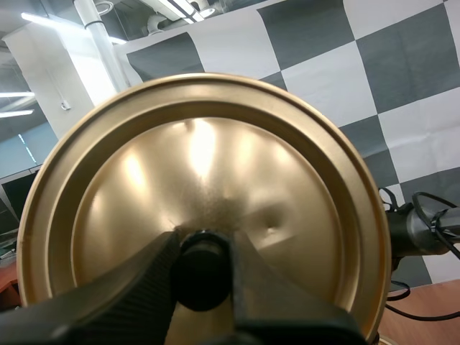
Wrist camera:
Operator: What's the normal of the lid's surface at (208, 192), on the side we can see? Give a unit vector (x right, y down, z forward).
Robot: x=0.01, y=-0.05, z=-1.00
